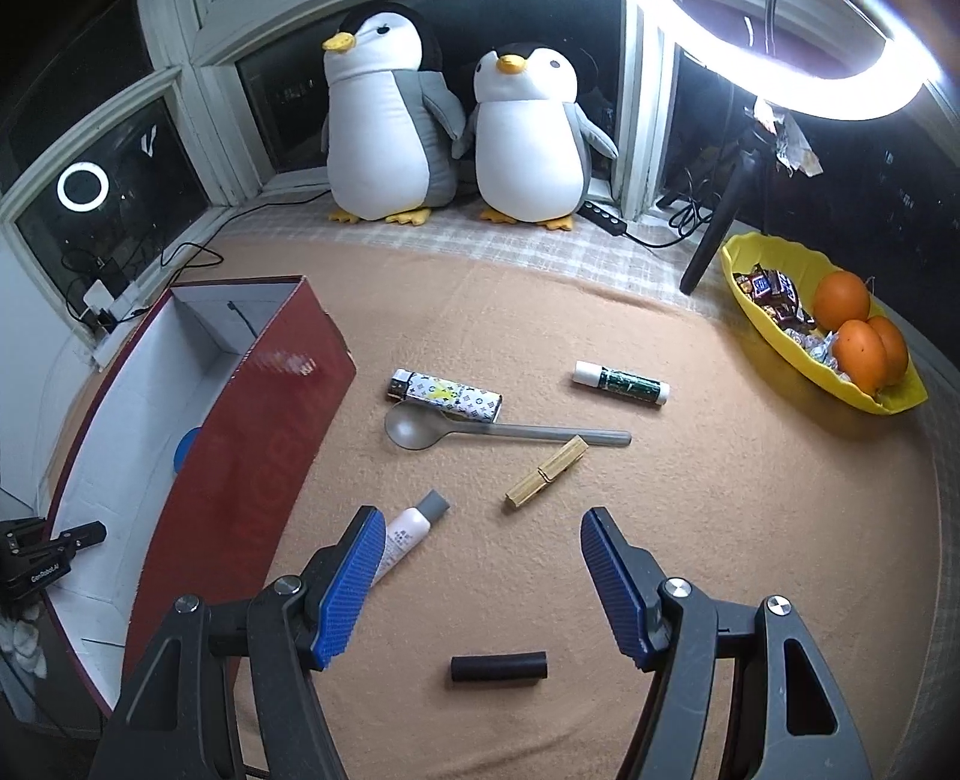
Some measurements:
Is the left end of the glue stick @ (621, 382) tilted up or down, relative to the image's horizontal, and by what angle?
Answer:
15 degrees up
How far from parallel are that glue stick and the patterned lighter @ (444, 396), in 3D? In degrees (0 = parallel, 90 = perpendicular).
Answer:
2 degrees
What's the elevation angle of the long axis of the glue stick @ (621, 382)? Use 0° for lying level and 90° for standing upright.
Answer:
0 degrees
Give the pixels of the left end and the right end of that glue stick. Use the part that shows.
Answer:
(574, 370) and (668, 395)
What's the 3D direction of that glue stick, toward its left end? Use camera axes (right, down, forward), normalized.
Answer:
x=-0.94, y=-0.23, z=0.25
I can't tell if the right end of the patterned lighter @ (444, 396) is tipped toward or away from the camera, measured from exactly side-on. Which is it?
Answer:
toward the camera
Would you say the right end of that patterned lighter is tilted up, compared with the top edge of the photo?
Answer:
no
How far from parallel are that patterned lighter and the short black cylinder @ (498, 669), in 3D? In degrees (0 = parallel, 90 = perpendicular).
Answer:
24 degrees
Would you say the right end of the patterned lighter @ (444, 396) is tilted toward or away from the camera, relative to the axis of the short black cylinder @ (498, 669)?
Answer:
toward the camera
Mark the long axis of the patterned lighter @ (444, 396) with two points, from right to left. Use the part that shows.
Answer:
(499, 411) and (390, 380)
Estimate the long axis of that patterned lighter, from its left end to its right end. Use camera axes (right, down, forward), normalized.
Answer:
x=0.93, y=0.25, z=-0.26
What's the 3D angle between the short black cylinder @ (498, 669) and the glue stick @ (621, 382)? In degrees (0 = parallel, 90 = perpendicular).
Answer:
22 degrees
